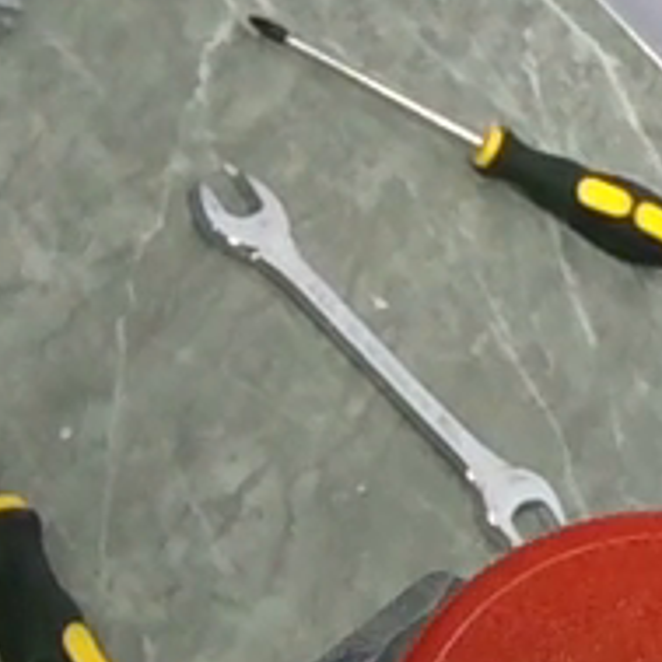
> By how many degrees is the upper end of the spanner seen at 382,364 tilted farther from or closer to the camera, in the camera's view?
0 deg
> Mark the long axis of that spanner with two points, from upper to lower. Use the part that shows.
205,180 and 550,538
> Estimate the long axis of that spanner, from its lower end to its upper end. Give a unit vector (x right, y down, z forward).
(-0.68, -0.73, 0.04)
